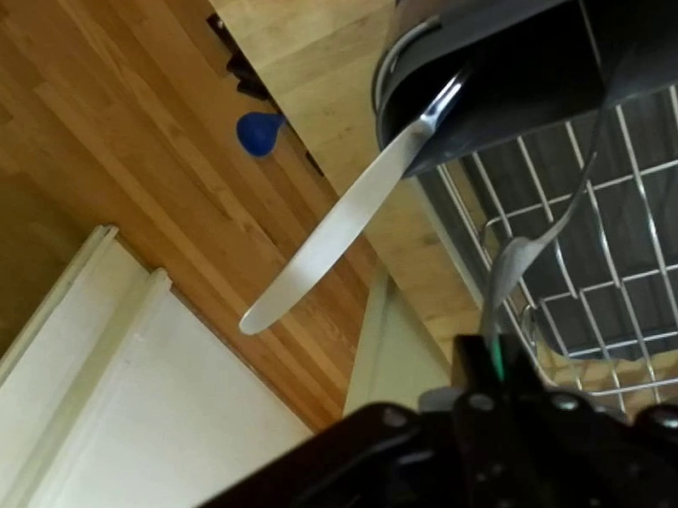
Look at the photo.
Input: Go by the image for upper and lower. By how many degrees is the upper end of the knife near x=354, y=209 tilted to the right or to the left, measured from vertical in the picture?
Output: 39 degrees to the right.
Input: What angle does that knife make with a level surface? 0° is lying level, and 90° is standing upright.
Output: 45 degrees.
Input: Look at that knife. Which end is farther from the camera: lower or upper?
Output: The upper end.
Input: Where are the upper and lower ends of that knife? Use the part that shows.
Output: x=466, y=73 and x=249, y=338
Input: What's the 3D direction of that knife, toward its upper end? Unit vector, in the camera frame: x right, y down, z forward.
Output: (0.63, -0.77, 0.15)
